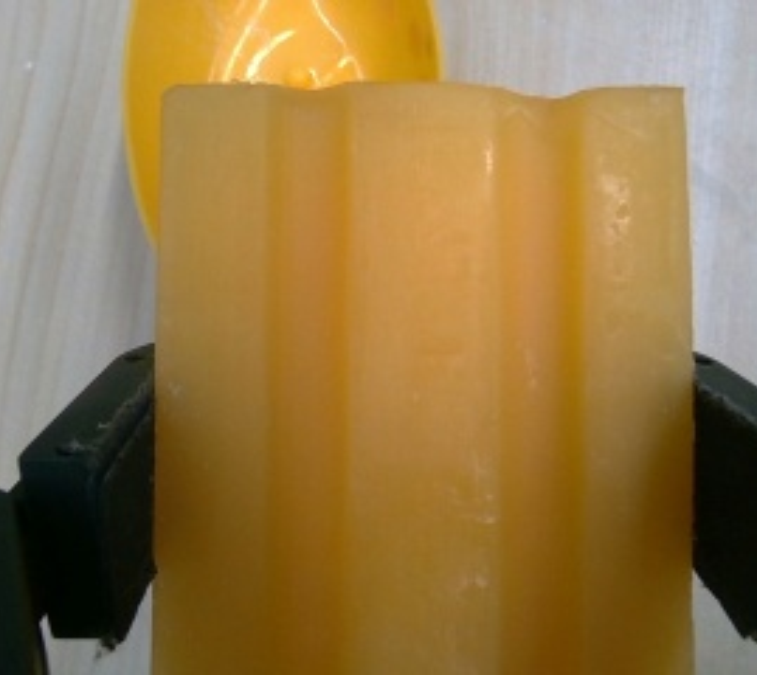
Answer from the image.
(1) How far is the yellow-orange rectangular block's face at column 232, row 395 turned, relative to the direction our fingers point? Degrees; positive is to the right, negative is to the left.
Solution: 0
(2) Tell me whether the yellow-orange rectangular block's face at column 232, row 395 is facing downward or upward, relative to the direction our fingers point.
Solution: Up
